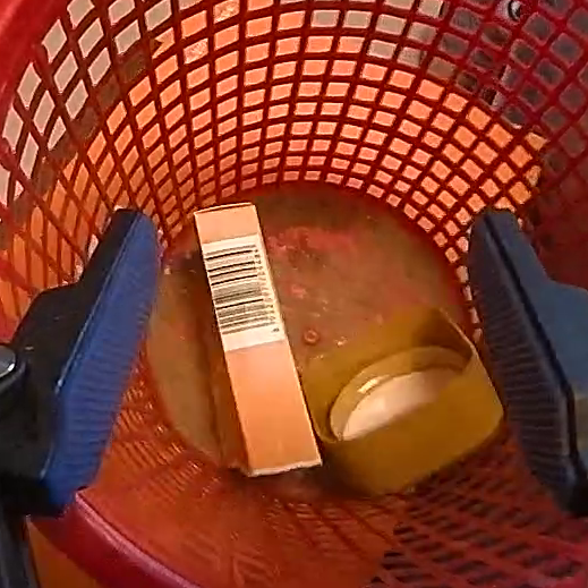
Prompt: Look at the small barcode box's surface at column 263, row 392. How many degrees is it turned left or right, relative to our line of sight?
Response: 2° right

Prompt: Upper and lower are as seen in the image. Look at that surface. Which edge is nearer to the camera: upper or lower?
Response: the lower edge

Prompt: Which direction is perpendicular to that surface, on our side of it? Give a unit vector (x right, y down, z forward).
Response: (0.07, -0.32, -0.94)

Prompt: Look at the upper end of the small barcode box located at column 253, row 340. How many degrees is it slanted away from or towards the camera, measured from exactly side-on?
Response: 12° away from the camera

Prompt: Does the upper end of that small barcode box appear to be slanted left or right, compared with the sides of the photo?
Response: left

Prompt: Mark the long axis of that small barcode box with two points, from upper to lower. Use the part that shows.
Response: column 227, row 206 and column 283, row 472

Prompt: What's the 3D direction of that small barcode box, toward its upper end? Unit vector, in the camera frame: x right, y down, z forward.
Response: (-0.21, -0.94, 0.25)

